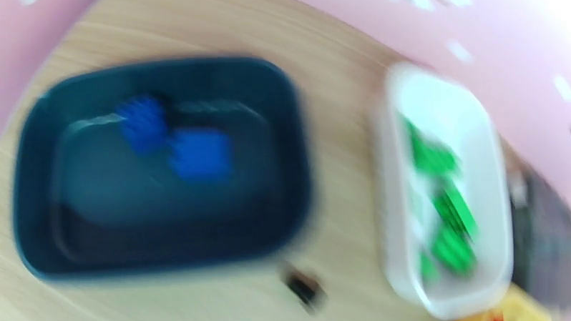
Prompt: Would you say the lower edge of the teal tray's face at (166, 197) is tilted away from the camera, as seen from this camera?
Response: No.

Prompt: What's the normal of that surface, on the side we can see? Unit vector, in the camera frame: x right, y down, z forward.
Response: (0.26, -0.30, -0.92)

